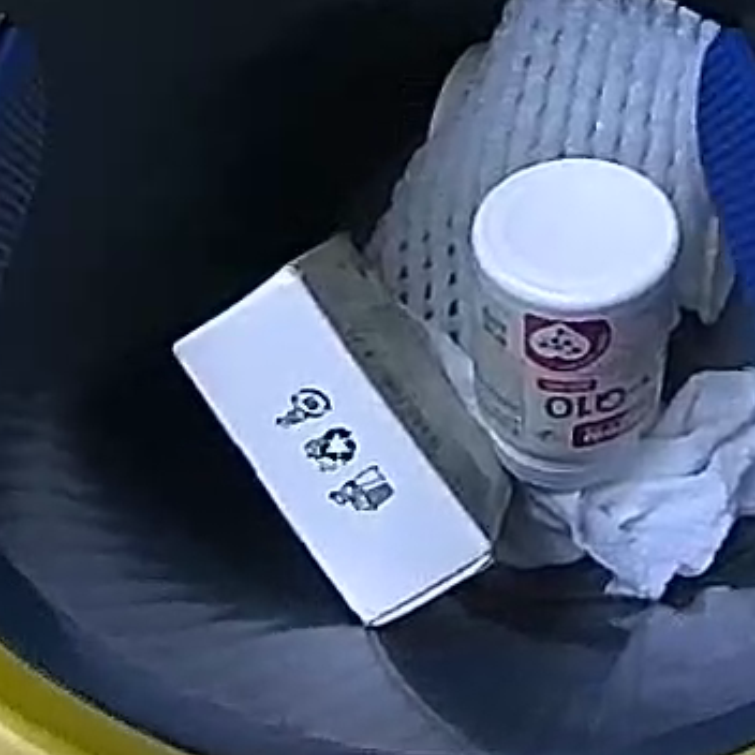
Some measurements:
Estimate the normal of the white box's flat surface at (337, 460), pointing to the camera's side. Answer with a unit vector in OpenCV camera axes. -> (-0.04, 0.08, -1.00)
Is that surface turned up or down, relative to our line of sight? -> down
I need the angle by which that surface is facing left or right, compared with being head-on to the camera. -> 4° left
